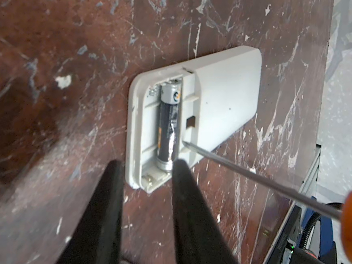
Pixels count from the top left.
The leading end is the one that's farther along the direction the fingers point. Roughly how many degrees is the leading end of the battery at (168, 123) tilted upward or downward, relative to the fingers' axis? Up by 70 degrees
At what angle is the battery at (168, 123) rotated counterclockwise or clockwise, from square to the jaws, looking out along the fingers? CW by 3 degrees
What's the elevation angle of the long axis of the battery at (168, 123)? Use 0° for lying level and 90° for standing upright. 0 degrees
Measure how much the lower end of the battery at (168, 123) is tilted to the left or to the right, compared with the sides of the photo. Left by 3 degrees
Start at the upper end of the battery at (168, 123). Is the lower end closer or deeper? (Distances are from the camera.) Deeper
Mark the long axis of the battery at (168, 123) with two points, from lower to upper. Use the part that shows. (166, 171) and (171, 79)
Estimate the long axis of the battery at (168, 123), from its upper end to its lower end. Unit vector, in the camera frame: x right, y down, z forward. [-0.07, 0.88, 0.46]
